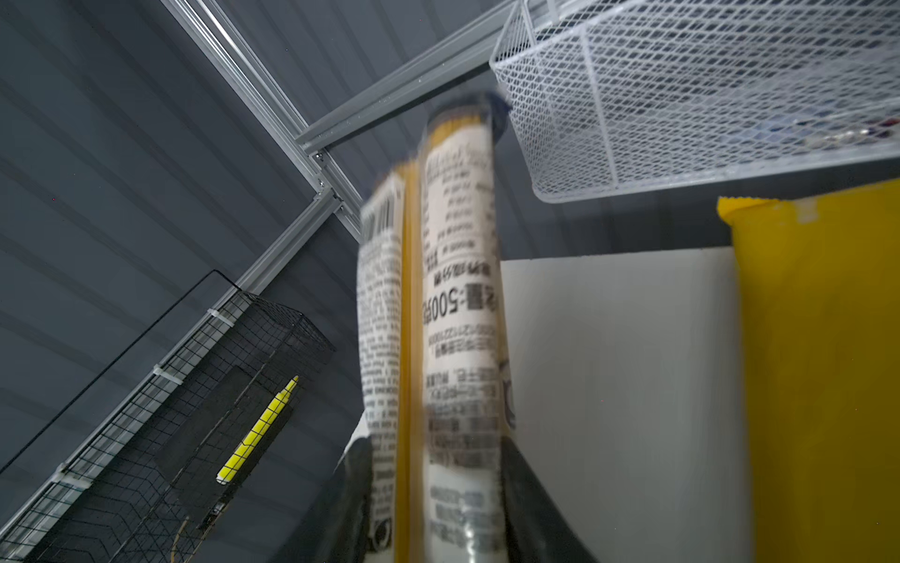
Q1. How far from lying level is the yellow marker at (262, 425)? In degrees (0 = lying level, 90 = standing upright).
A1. 2 degrees

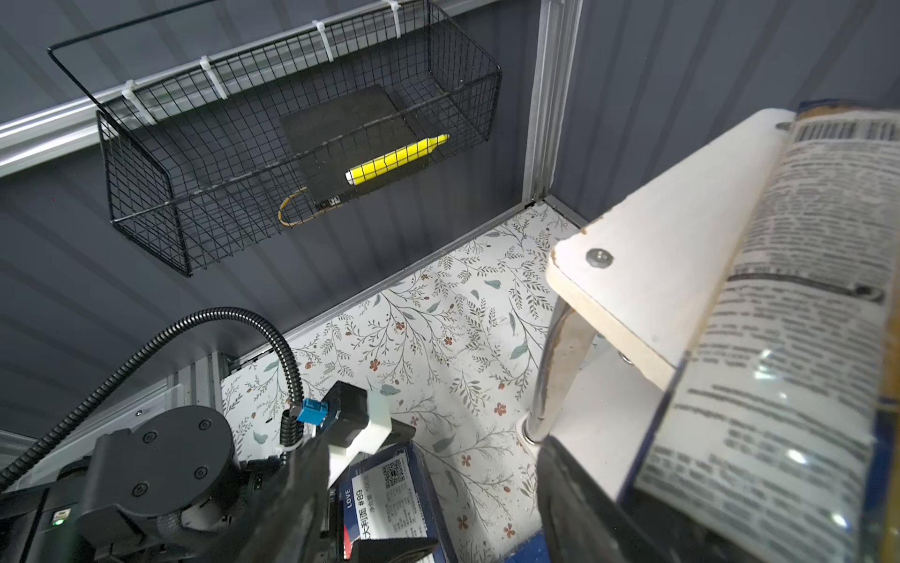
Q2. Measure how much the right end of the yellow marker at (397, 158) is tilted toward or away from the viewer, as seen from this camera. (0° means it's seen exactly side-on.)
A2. 18 degrees away

